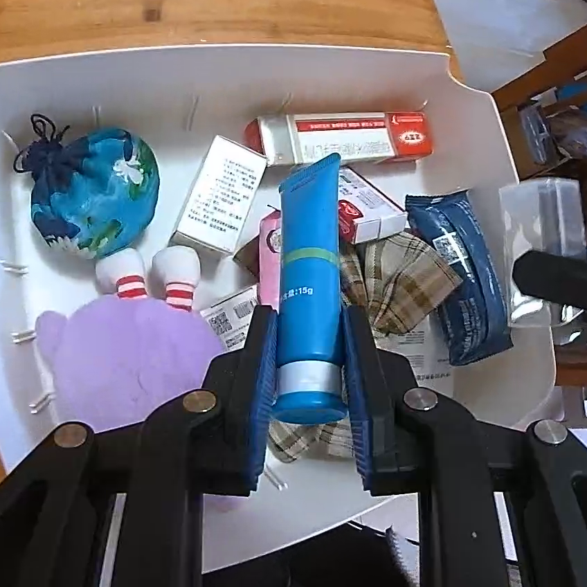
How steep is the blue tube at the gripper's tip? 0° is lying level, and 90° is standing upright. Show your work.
Ends: upper (x=313, y=154); lower (x=309, y=425)
Axis, lower to upper (right, down, forward): (0.04, -0.87, 0.49)
Up: (0.36, -0.04, -0.93)
Result: 24 degrees.

